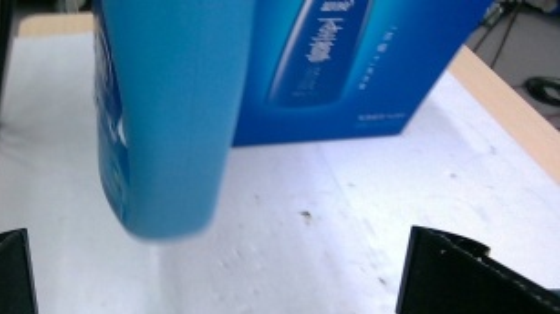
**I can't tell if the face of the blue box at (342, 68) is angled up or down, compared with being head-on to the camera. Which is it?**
Down

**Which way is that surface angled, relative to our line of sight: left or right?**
Right

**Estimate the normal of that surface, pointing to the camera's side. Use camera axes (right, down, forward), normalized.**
[0.32, 0.71, -0.63]

